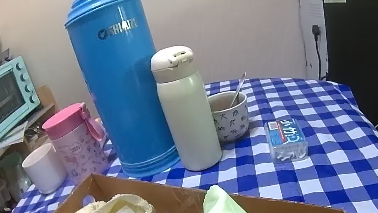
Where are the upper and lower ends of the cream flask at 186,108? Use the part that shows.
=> 168,47 and 204,169
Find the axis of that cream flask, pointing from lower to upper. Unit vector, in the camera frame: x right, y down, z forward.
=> (-0.27, -0.91, -0.33)
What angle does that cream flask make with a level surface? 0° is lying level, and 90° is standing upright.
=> 89 degrees
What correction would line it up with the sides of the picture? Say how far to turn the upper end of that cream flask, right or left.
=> turn it right by 16 degrees
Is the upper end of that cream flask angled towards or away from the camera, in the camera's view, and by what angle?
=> towards by 21 degrees
